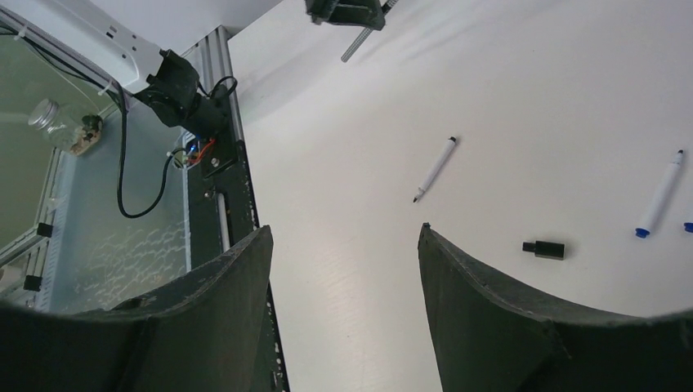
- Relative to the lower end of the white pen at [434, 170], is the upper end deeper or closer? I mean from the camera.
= Deeper.
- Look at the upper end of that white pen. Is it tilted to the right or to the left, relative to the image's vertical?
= Right.
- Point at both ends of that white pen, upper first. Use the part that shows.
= [455, 138] and [414, 202]
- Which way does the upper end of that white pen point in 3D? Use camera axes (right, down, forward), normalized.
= (0.55, -0.83, 0.09)
